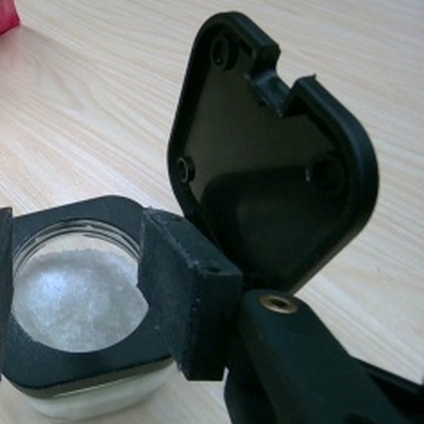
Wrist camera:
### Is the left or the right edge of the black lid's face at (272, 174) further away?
left

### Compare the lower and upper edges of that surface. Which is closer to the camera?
upper

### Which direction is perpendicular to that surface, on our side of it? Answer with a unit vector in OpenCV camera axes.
[-0.89, 0.20, -0.41]

